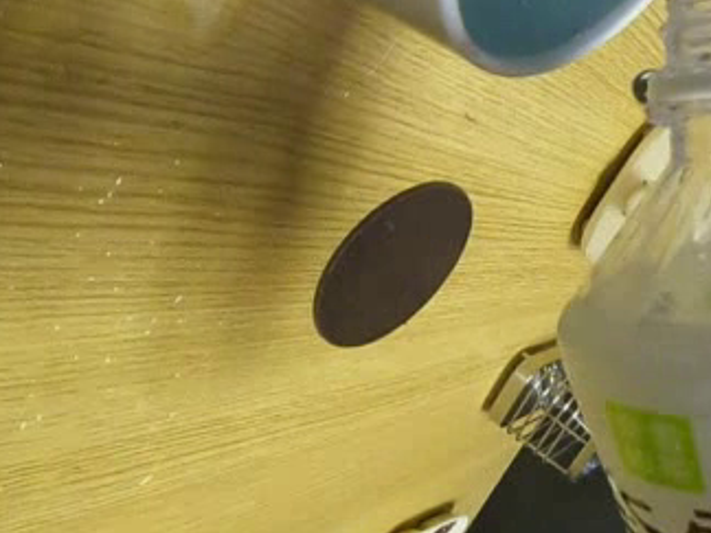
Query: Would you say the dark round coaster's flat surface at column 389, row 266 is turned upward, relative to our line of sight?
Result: no
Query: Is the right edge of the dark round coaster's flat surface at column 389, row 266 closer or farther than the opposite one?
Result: farther
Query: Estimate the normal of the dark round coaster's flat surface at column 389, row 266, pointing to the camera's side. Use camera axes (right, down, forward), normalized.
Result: (0.64, 0.55, -0.53)
